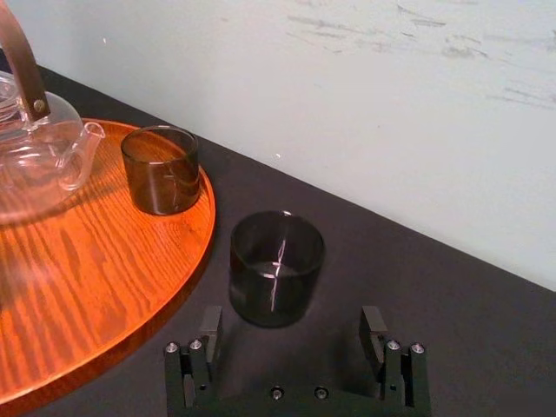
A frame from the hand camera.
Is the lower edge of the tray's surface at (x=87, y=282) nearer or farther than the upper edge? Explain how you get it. Normal (right, down, forward): [0.11, -0.77, -0.62]
Result: nearer
